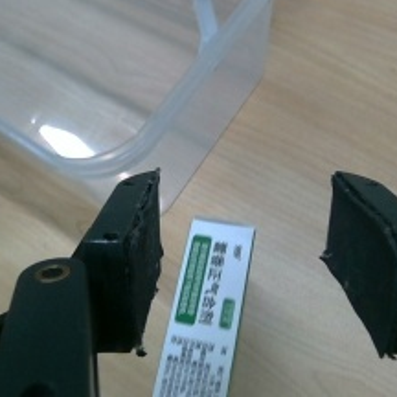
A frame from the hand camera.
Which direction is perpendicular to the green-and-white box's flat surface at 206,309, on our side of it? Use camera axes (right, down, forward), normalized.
[-0.10, -0.36, -0.93]

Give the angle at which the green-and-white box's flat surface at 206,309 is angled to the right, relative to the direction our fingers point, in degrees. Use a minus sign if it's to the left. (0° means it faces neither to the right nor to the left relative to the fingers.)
-6

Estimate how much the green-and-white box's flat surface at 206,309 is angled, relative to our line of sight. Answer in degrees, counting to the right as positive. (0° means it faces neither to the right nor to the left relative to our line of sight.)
-5

